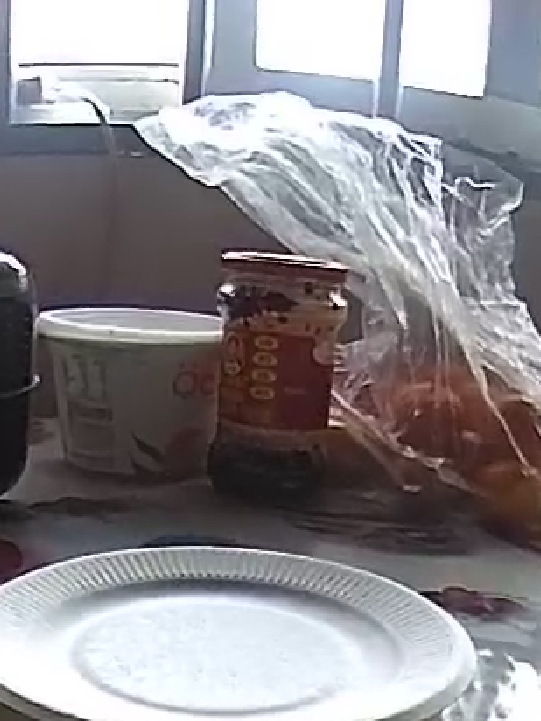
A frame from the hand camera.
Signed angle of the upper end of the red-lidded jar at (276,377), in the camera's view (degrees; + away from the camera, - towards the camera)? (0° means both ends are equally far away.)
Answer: -9
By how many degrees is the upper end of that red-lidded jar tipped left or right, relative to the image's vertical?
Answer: 6 deg right
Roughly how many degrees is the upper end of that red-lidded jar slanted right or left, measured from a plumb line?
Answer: 2 deg right
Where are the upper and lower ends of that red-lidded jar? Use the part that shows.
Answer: (288,254) and (263,500)
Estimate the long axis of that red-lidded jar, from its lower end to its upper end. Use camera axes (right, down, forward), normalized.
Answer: [0.11, -0.98, -0.14]
